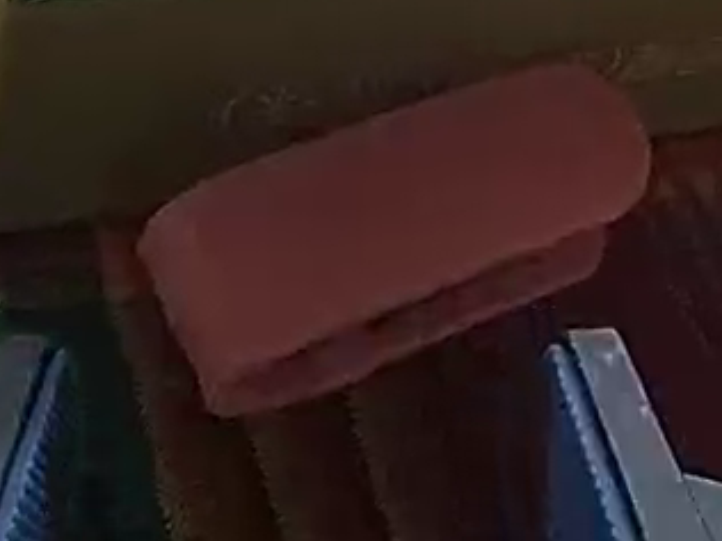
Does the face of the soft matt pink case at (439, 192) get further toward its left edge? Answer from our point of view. no
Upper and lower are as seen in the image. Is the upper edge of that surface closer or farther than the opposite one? farther
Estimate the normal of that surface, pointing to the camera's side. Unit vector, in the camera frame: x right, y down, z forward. (0.18, -0.32, -0.93)
